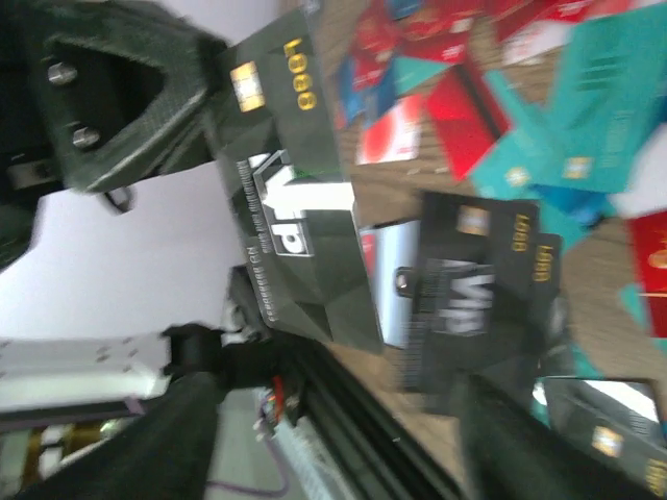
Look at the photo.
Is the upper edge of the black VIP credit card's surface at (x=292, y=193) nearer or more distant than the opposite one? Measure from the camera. nearer
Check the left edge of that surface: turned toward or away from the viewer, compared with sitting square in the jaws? away
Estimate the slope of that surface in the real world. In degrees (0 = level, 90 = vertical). 34 degrees
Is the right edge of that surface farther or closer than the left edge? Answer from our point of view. closer
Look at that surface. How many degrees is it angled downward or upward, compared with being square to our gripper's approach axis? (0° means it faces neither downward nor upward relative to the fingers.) 4 degrees down
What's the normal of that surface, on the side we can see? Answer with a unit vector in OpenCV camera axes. x=-0.61, y=0.39, z=-0.69
